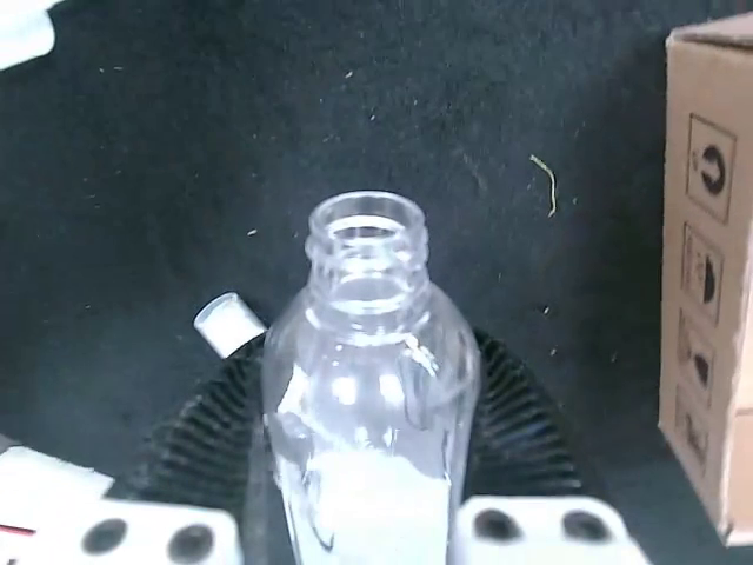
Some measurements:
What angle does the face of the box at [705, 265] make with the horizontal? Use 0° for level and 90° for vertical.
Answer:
89 degrees.
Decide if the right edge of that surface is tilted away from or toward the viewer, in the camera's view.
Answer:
Toward.
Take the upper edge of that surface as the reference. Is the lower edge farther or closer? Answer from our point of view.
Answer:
Farther.
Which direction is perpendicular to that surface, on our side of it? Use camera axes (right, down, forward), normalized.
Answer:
[-0.98, 0.16, 0.15]
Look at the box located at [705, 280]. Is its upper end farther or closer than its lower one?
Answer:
Closer.
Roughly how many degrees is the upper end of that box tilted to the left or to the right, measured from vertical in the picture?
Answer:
1 degree right.
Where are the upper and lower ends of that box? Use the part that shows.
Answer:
[705, 22] and [699, 539]
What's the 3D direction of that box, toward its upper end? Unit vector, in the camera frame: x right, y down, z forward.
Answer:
[-0.21, -0.90, -0.38]
